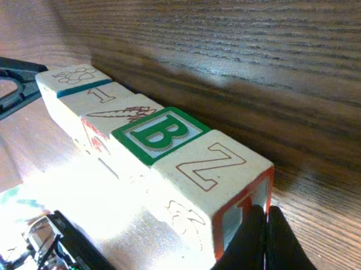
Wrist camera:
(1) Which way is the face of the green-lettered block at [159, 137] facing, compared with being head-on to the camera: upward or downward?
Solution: upward
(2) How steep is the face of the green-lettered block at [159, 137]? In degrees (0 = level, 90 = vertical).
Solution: 85°
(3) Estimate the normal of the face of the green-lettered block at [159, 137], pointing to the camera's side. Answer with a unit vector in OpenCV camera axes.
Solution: [-0.14, -0.80, -0.58]
